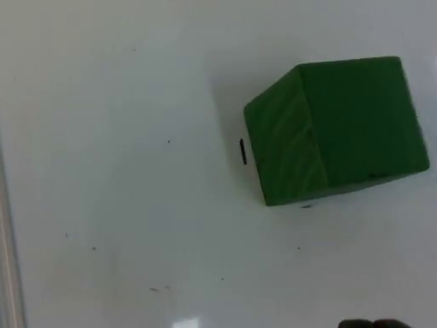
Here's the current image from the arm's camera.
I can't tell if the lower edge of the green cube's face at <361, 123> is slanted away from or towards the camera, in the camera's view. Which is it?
towards

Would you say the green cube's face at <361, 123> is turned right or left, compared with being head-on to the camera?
right

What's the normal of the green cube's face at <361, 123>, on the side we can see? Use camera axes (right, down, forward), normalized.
x=0.35, y=-0.27, z=-0.90

